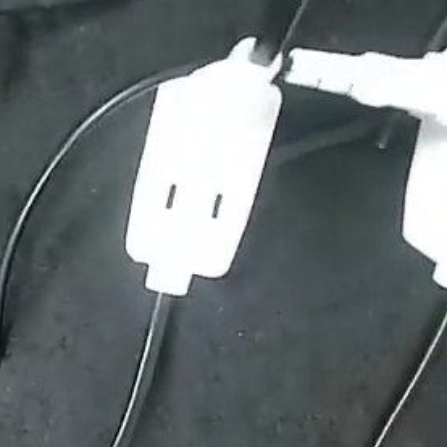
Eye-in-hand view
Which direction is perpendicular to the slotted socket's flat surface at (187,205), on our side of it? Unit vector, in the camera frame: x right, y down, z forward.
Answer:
x=0.07, y=0.29, z=-0.96
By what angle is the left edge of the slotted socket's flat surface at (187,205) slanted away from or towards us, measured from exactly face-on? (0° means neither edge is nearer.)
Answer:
Towards us by 2°
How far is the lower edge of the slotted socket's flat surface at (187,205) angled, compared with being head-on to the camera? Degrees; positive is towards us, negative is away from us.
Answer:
-15
